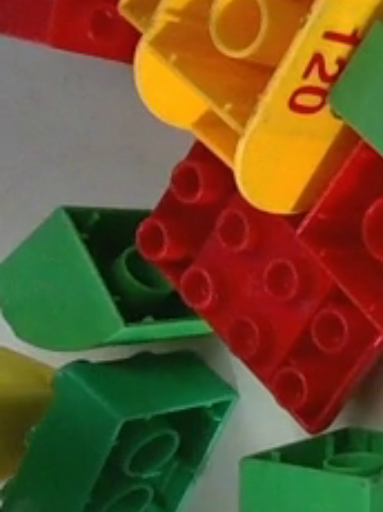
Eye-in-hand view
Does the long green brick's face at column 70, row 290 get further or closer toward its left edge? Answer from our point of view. Further
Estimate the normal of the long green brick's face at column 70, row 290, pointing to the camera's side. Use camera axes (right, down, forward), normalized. (-0.74, 0.03, -0.67)
